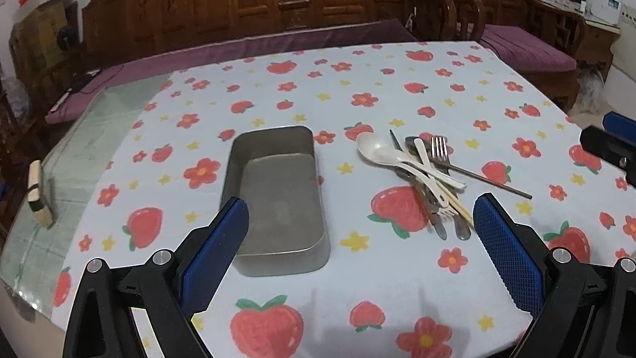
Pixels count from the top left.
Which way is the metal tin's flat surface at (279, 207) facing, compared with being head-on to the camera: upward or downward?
up
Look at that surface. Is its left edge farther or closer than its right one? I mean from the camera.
farther
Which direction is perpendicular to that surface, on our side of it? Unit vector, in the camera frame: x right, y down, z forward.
(-0.10, -0.67, -0.74)
